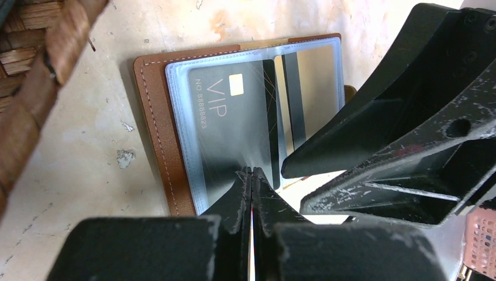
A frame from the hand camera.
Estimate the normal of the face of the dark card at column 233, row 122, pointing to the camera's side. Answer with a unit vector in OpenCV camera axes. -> [0.58, 0.16, -0.80]
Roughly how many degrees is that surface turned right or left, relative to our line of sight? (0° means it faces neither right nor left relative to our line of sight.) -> Right by 33°
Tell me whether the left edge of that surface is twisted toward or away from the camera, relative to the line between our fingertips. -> Toward the camera
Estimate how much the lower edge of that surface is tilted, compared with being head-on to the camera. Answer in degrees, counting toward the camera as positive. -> -7
